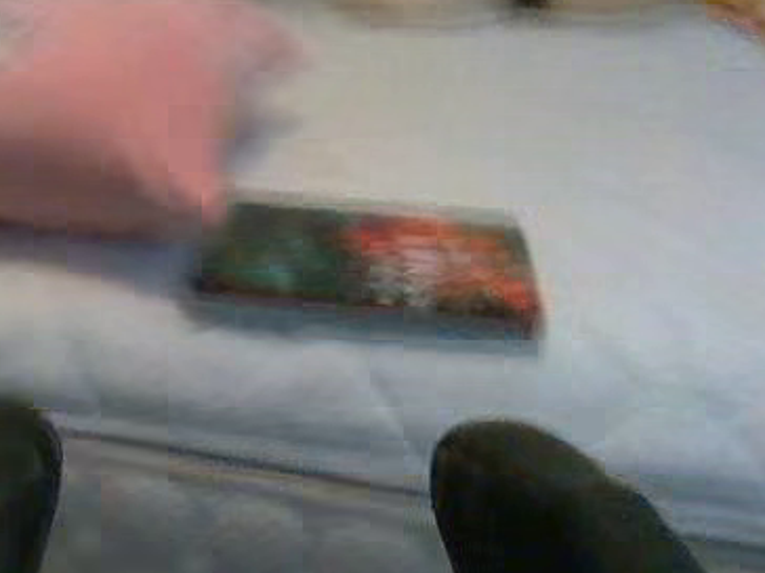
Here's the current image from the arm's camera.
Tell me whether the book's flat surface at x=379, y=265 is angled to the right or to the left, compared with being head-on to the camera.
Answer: To the right.
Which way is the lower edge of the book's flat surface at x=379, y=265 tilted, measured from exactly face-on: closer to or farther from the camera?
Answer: Closer to the camera.
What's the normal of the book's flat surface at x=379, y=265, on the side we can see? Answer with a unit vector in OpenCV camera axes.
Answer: [0.12, -0.86, -0.49]
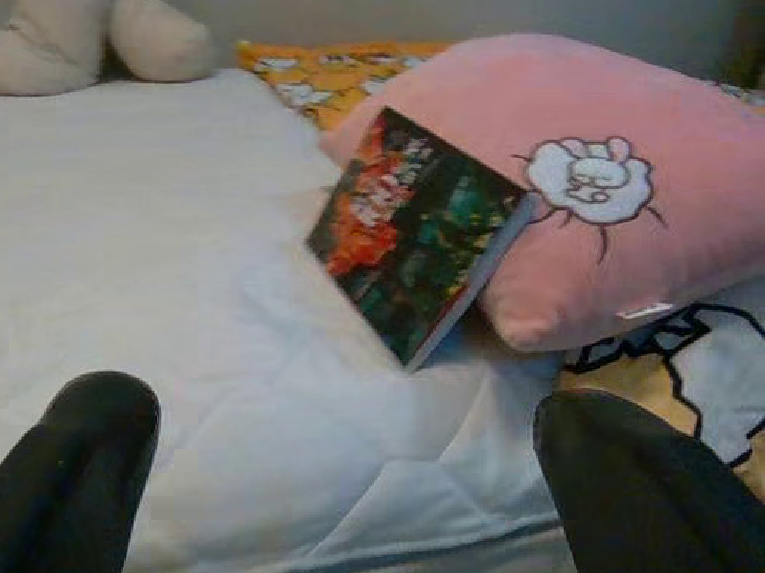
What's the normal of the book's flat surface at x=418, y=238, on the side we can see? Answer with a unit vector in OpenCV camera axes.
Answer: [-0.74, -0.28, -0.61]
